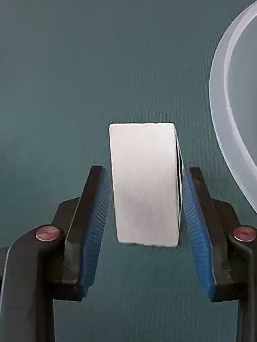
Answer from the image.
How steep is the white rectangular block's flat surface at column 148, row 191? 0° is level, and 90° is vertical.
42°.
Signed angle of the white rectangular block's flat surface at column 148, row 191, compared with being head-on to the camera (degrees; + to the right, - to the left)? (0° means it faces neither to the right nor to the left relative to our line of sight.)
-12
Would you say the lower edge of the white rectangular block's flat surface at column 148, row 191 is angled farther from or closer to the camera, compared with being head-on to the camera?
Farther.
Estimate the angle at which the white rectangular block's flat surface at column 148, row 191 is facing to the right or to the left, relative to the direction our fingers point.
13° left.
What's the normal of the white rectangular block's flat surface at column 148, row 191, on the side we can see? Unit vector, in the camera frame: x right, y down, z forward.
x=-0.27, y=0.21, z=-0.94
